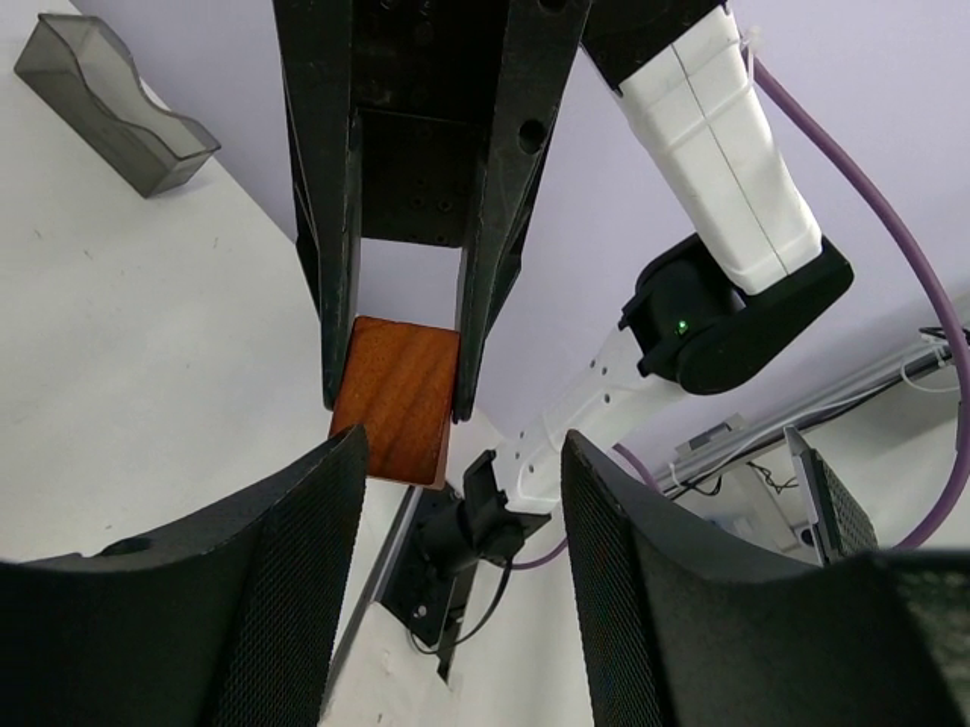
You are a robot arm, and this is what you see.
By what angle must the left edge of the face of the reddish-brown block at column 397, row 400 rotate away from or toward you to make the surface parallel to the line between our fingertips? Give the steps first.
Normal (right, down, forward): [0.01, -0.25, -0.97]
Line between the fingertips: [1.00, 0.01, 0.00]
Result: turn it 1° away from me
